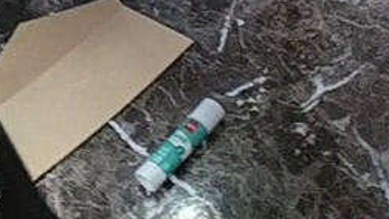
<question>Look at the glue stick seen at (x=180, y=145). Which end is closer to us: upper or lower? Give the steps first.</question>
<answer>Ends: upper (x=217, y=103); lower (x=141, y=186)
Axis, lower to upper (right, down, forward): [0.61, -0.70, 0.37]
Result: lower</answer>
